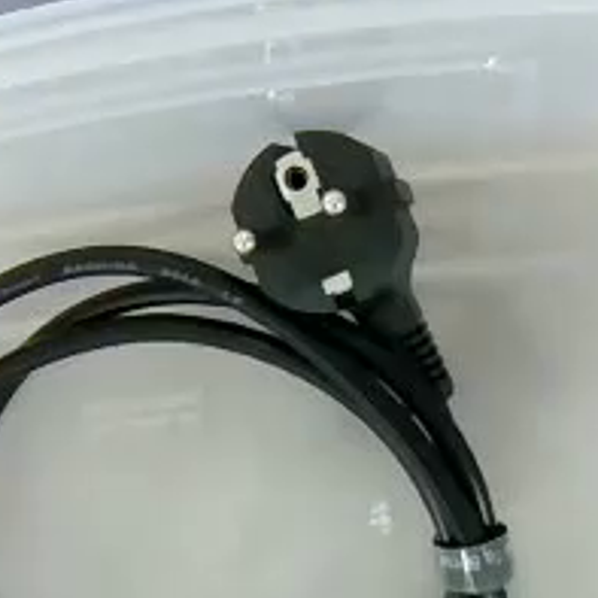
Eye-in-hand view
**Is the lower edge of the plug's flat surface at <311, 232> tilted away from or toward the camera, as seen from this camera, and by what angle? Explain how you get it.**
Normal (right, down, forward): x=-0.27, y=0.19, z=-0.94
Result: Away by 8°

